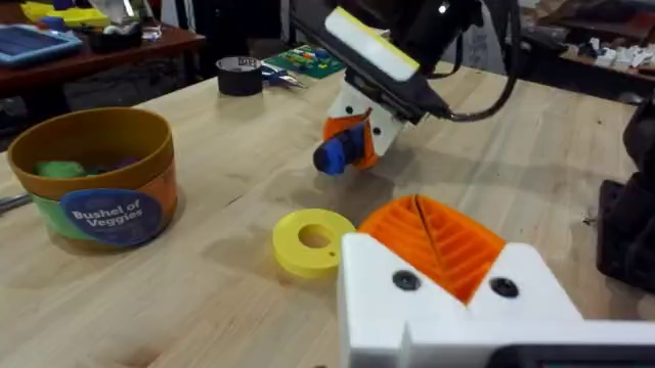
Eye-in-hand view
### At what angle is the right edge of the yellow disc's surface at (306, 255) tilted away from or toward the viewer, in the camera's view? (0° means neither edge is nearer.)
1° away from the viewer.

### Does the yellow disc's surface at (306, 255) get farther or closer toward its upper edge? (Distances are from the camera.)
Farther.

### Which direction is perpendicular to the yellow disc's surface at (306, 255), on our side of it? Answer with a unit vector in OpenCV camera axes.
x=0.05, y=-0.81, z=-0.59

